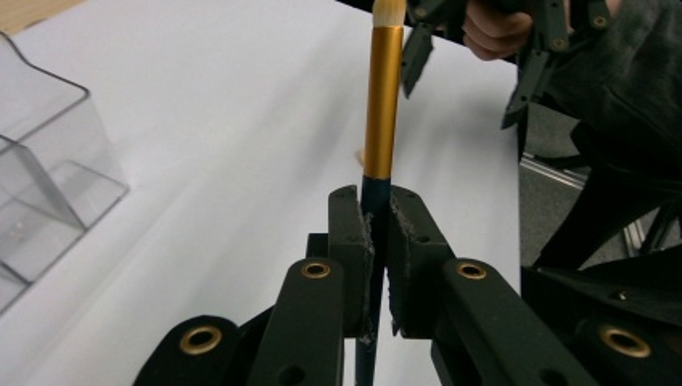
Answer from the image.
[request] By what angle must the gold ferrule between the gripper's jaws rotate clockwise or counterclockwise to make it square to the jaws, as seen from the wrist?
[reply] Turn it 3° counterclockwise
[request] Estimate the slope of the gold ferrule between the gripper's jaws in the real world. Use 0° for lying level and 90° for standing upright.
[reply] 47°
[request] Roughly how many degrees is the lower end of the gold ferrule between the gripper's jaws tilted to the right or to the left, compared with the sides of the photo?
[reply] 4° to the left
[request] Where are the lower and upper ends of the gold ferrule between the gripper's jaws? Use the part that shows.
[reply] 377,178 and 388,26
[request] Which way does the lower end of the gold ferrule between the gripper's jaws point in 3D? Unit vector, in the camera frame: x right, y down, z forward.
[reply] x=-0.05, y=0.98, z=0.19
